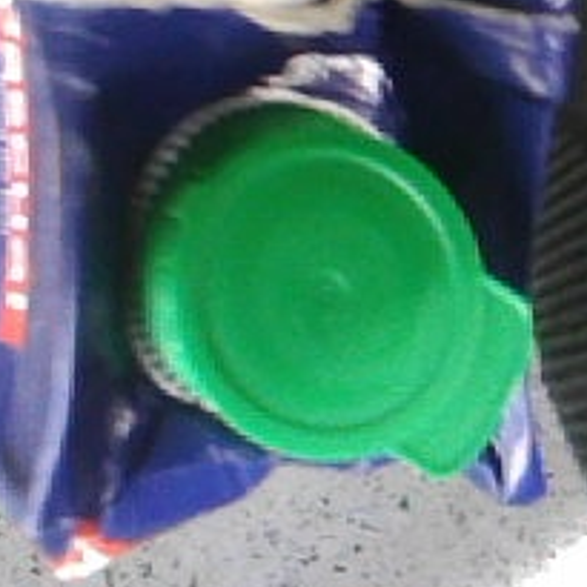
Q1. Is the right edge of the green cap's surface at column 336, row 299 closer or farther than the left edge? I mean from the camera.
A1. farther

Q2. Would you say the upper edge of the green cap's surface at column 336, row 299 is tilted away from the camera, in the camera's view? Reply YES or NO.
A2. NO

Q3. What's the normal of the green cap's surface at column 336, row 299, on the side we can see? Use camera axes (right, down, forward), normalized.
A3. [0.22, 0.19, -0.96]

